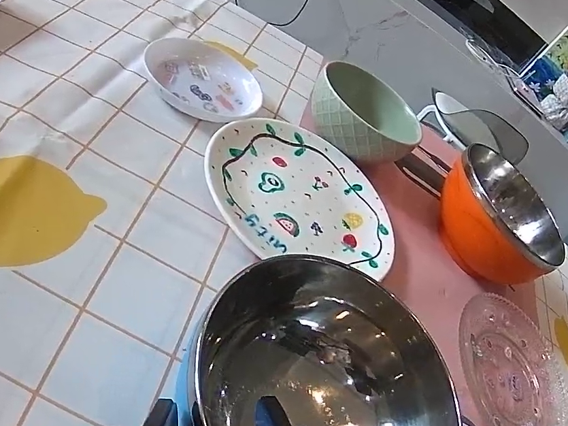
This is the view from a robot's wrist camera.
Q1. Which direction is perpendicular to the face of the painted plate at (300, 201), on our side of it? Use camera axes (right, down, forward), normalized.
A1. [0.50, -0.60, -0.63]

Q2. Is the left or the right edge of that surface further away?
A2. the right edge

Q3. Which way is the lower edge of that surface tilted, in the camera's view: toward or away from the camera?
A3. toward the camera

